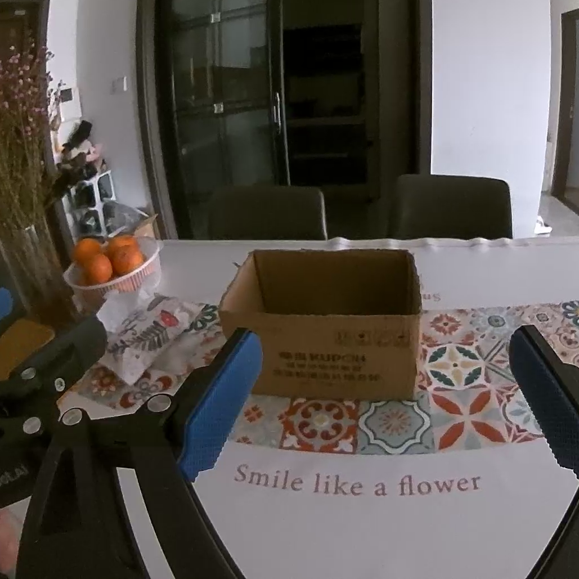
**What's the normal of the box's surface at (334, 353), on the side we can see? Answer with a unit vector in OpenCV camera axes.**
x=-0.23, y=0.57, z=-0.78

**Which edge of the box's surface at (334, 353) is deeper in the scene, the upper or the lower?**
the lower edge

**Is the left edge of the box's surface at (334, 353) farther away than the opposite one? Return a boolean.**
true

